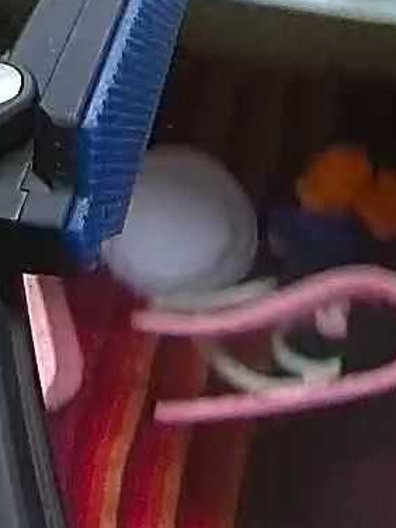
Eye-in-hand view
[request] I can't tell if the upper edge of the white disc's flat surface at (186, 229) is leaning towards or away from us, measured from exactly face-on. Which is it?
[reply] Away from us
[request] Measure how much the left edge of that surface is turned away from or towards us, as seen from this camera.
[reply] 13° away from us
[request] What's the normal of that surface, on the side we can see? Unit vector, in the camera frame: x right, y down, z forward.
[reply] [-0.21, -0.11, -0.97]
